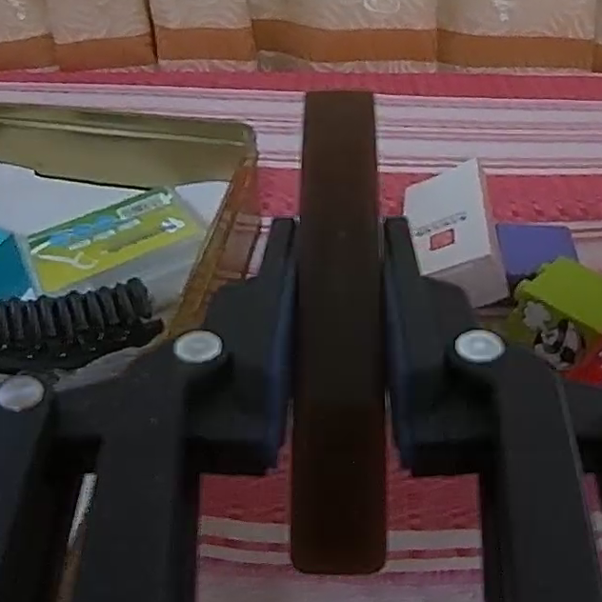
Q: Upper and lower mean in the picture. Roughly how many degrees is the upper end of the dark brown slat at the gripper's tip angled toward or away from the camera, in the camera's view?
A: Away by 15 deg
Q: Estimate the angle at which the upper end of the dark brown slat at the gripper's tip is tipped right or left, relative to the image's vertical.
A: Right by 1 deg
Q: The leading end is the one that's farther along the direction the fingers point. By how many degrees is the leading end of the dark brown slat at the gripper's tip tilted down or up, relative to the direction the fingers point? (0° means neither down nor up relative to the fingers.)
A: Up by 38 deg
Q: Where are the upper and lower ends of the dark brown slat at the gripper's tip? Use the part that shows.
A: column 343, row 91 and column 338, row 575
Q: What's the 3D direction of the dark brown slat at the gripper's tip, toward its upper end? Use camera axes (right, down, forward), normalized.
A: (0.04, -0.96, 0.27)
